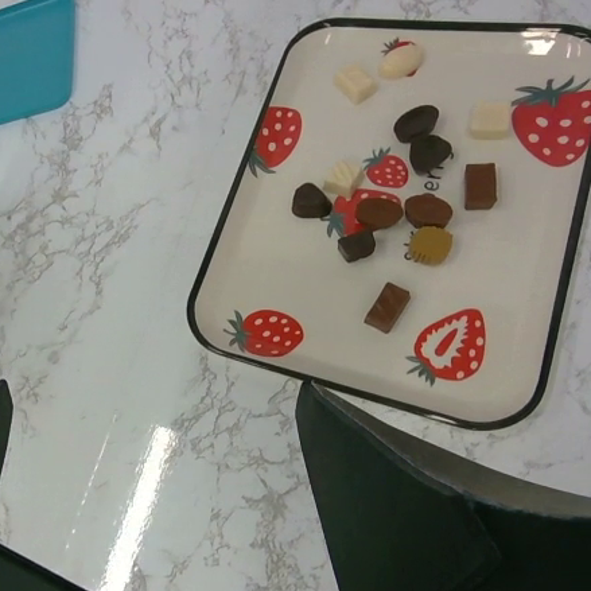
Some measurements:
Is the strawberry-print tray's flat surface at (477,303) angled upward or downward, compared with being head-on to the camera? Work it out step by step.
Normal (right, down, forward): (-0.07, -0.37, -0.93)
Result: upward
